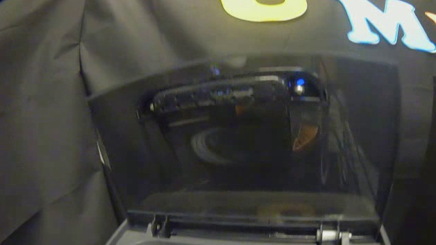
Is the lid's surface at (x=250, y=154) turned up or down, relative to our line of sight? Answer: down
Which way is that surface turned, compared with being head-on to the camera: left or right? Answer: left
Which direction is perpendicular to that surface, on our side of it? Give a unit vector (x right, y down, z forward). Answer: (-0.28, 0.20, -0.94)
